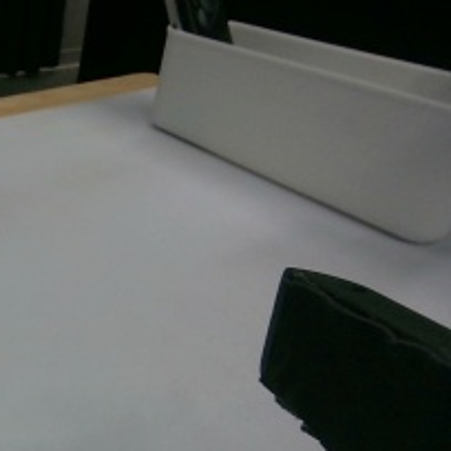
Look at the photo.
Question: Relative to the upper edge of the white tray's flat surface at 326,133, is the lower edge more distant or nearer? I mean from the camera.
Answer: more distant

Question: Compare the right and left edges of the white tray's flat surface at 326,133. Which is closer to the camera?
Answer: right

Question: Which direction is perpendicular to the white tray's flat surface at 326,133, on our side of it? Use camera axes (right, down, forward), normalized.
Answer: (-0.55, 0.30, -0.78)

